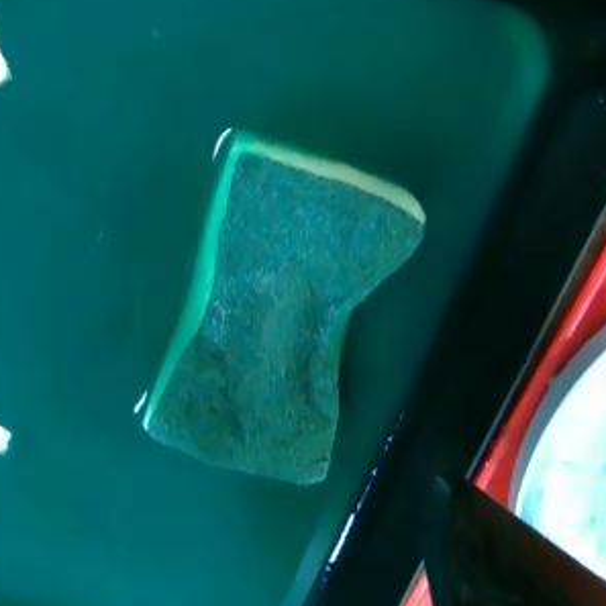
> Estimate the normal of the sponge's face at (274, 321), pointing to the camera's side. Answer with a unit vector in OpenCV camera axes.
(0.13, 0.35, -0.93)
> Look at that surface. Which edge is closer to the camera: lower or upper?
The upper edge
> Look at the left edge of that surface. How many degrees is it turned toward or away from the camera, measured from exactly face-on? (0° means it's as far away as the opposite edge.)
Toward the camera by 6 degrees
